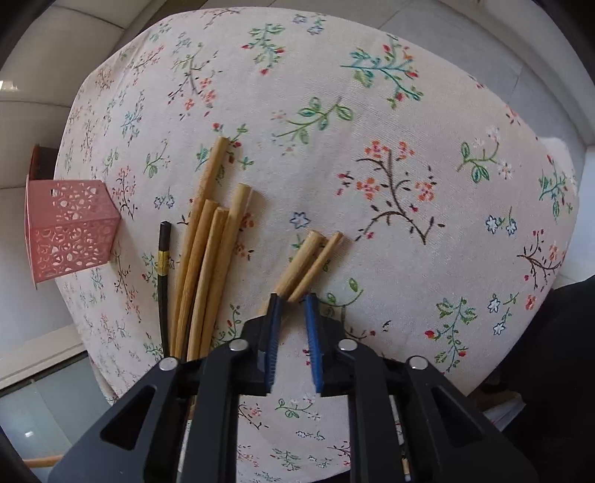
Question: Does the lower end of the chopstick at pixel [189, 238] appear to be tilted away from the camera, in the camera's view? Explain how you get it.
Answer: Ends: lower [172, 343]; upper [222, 136]
Axis, upper to lower (right, down, forward): (-0.38, 0.90, 0.24)
Result: Yes.

